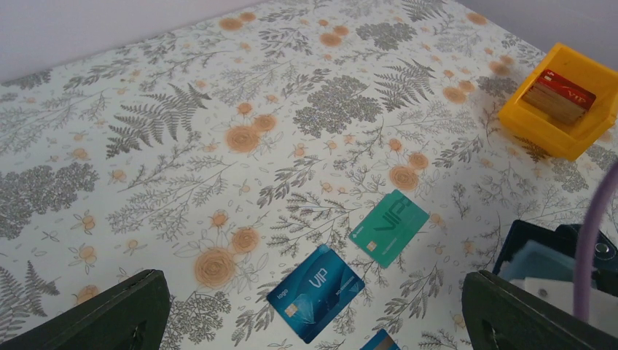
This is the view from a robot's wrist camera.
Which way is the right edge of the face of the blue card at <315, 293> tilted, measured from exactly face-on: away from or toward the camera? Away
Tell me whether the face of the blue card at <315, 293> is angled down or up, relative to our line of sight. Up
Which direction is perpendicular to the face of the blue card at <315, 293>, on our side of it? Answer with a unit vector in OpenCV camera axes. (0.12, -0.55, -0.83)
